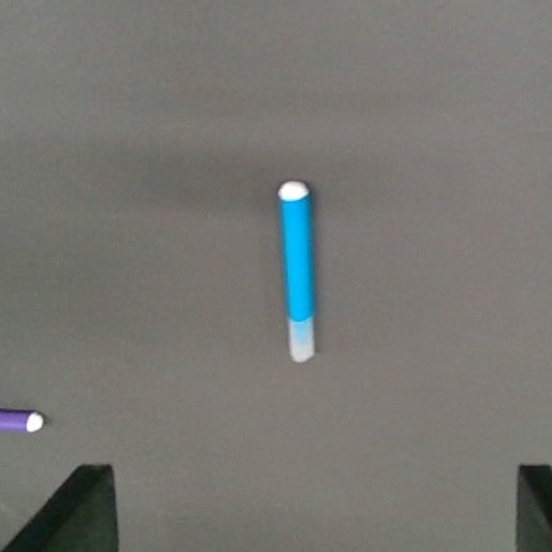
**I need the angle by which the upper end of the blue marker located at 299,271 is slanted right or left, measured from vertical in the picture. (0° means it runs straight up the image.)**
left by 3°

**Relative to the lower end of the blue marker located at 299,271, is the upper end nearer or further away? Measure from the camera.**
nearer

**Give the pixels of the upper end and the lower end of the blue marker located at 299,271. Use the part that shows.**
294,182 and 304,362

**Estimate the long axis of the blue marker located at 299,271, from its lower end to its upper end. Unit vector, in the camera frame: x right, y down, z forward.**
(-0.06, -0.78, -0.62)

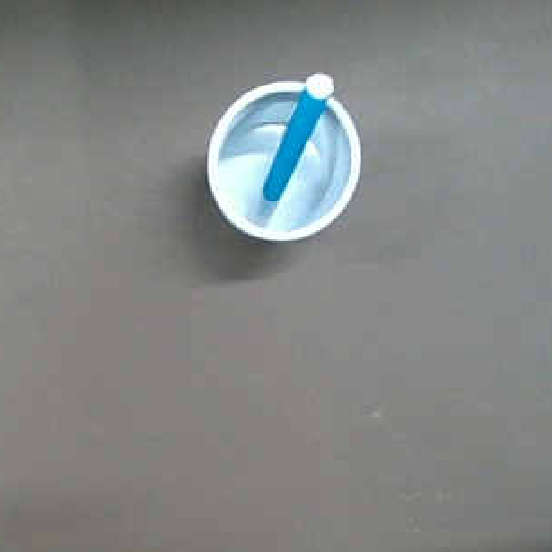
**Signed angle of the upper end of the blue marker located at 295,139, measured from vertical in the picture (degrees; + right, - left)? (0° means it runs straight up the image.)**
24

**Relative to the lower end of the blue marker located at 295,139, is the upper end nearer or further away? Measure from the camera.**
nearer

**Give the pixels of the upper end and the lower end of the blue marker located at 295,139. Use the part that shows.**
324,74 and 268,200

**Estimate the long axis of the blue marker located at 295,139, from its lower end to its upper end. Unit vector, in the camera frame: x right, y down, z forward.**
(0.26, -0.48, -0.84)

